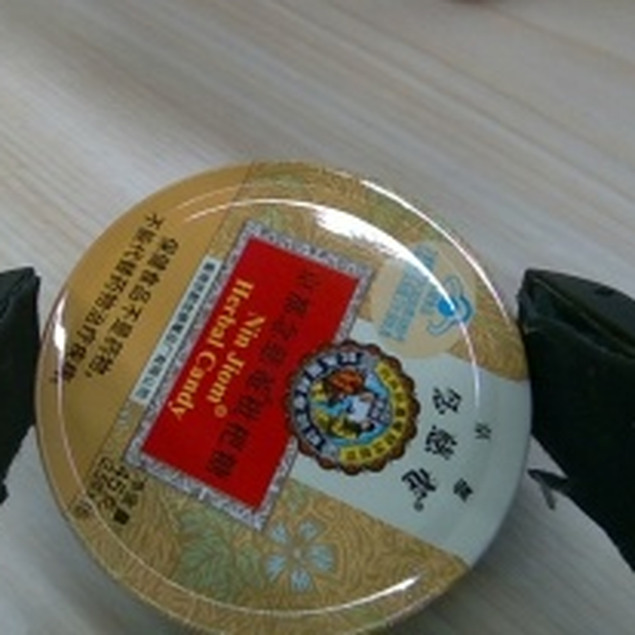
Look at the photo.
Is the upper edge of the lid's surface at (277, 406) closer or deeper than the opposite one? deeper
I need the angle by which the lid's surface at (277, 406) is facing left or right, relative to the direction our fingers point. left by 8 deg
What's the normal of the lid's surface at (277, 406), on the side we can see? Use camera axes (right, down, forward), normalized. x=0.04, y=-0.33, z=-0.94
